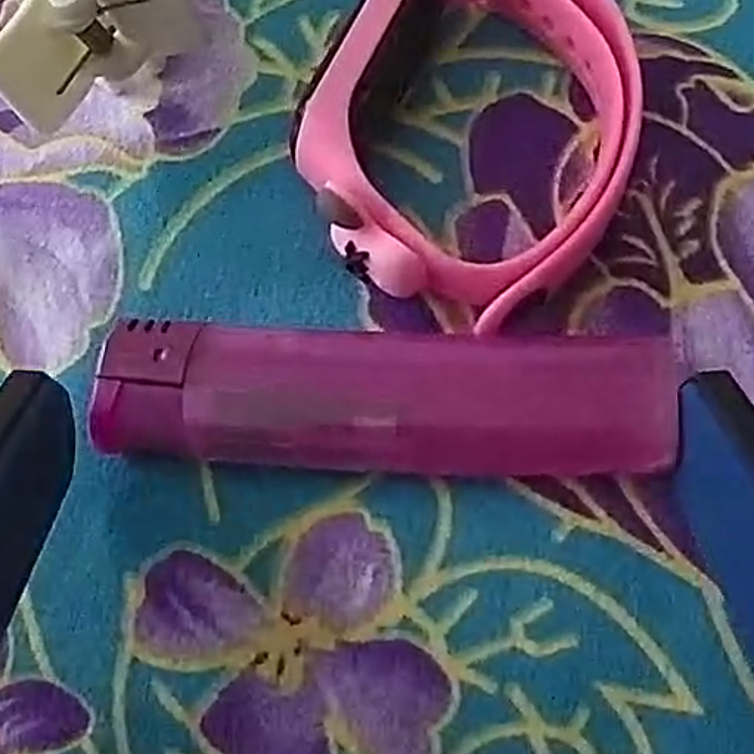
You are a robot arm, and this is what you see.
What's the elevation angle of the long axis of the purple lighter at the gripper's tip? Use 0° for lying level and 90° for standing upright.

2°

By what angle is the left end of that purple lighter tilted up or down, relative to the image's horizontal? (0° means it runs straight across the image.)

2° up

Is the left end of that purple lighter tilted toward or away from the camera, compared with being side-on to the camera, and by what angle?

7° away

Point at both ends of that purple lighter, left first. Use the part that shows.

(90, 384) and (680, 406)

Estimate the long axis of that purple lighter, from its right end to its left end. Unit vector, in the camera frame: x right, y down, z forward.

(-0.99, -0.04, 0.13)

